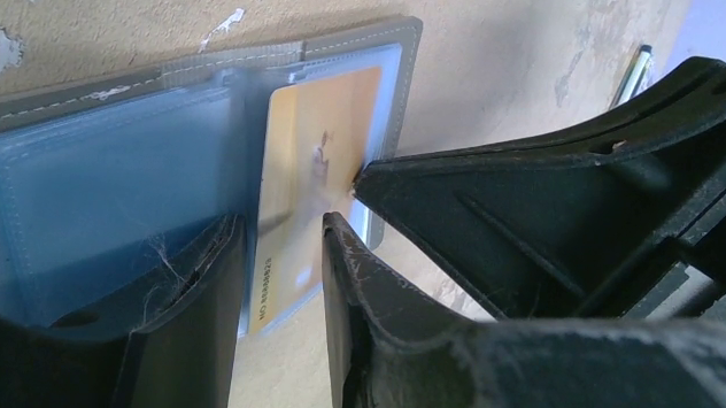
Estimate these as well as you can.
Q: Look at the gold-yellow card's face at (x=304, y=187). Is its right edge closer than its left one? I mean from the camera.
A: no
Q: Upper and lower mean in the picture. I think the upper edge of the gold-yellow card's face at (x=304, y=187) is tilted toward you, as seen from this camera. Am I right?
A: yes
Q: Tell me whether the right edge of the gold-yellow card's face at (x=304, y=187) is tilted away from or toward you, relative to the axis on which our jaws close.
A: away from me
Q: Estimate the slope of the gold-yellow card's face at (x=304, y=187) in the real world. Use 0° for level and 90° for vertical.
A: 4°
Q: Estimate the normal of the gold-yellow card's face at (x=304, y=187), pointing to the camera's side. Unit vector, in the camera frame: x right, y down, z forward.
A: [0.79, 0.41, -0.45]
